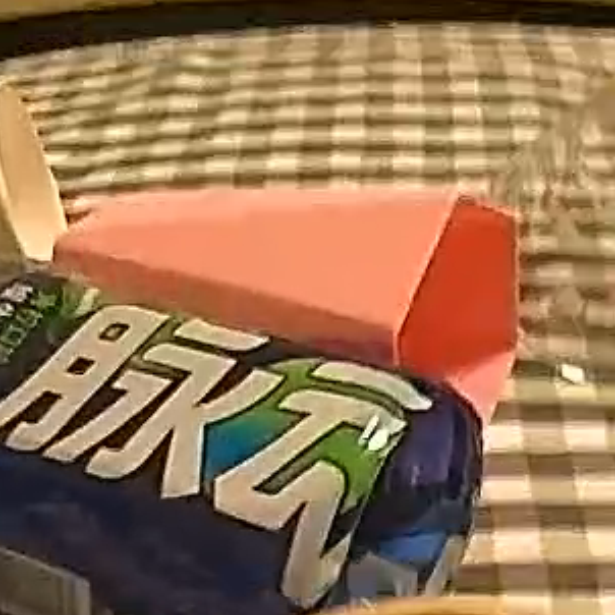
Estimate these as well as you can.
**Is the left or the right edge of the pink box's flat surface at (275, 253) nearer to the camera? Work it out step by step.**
Normal (right, down, forward): x=-0.34, y=-0.62, z=-0.70
Result: right

